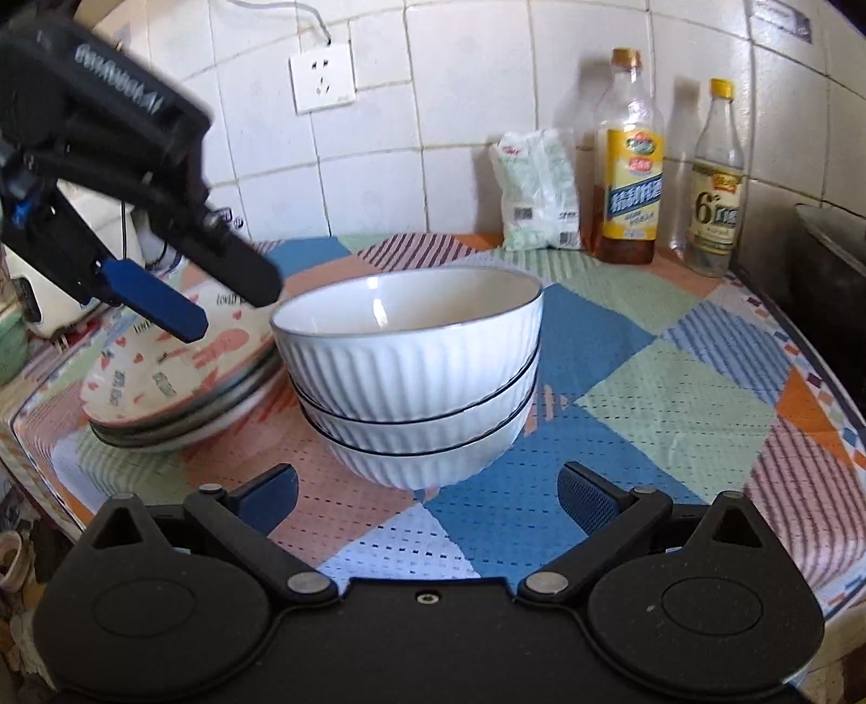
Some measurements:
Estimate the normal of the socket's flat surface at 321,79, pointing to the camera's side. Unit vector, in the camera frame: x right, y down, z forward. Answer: [-0.19, 0.56, -0.81]
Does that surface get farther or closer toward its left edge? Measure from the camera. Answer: farther
